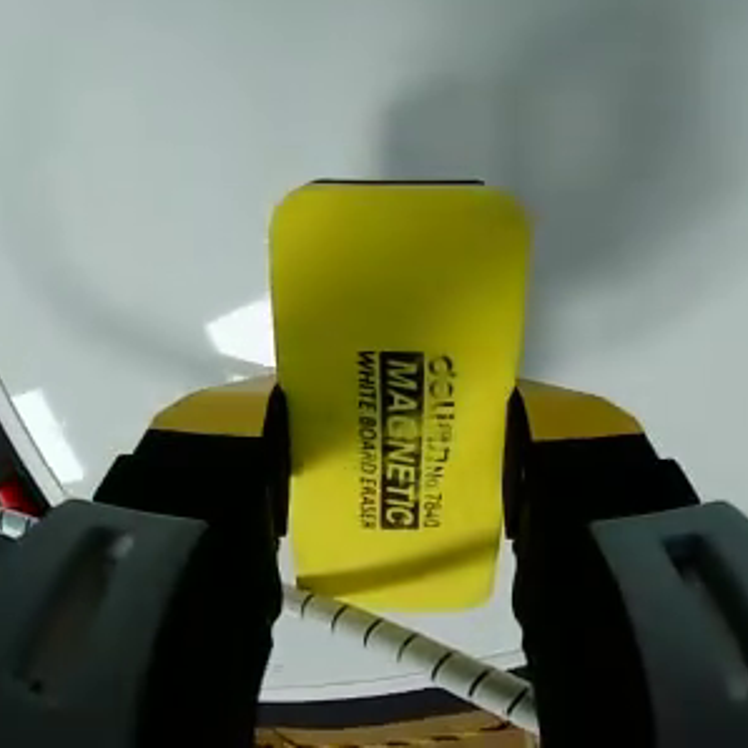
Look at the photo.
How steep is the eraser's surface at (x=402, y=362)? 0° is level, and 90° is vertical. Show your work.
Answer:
Normal (right, down, forward): (-0.06, 0.36, -0.93)
Up: (-0.11, 0.40, -0.91)
Result: 4 degrees.
